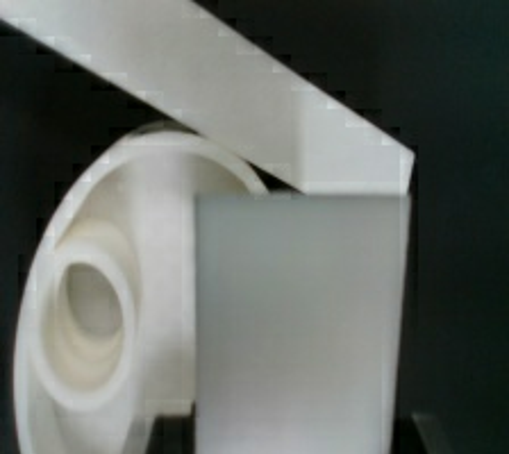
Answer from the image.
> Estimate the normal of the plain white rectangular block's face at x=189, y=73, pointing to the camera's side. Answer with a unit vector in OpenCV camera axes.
[0.21, 0.22, -0.95]
